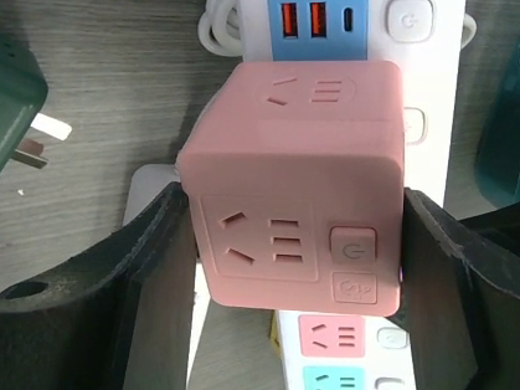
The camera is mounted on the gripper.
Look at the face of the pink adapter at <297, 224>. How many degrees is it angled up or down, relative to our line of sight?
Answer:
down by 41°
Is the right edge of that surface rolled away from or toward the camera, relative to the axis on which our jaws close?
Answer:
toward
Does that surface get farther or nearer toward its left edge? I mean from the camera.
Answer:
farther
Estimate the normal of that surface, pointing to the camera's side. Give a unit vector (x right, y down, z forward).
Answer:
x=-0.22, y=0.60, z=-0.77
